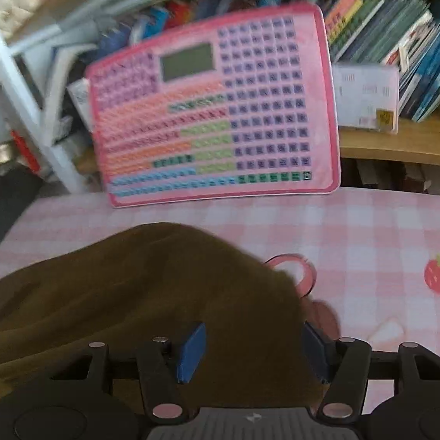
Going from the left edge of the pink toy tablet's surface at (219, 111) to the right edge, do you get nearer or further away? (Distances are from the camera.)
Nearer

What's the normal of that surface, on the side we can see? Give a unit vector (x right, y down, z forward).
(-0.35, 0.33, -0.88)

